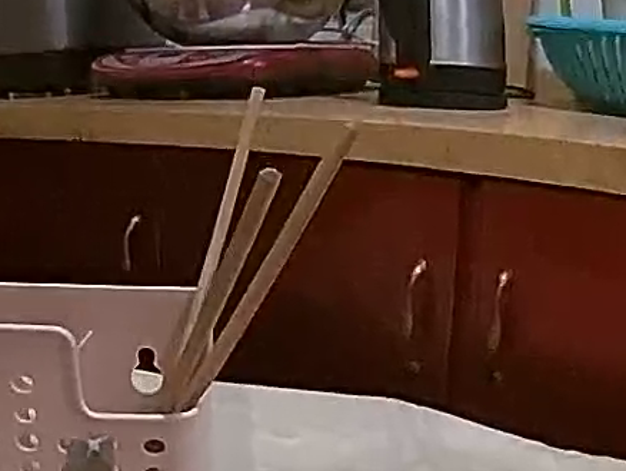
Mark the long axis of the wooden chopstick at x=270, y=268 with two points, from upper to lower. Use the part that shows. x=354, y=123 and x=183, y=412
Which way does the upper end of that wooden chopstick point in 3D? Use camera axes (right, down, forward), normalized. x=0.51, y=-0.85, z=-0.14
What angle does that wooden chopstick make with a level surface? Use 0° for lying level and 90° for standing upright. 60°
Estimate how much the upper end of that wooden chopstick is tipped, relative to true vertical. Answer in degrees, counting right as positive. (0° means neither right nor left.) 30
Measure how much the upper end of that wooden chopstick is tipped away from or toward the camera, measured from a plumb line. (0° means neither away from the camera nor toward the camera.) 2° away from the camera
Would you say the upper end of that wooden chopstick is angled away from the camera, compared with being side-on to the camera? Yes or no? No
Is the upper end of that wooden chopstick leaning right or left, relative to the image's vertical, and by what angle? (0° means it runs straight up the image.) 31° right
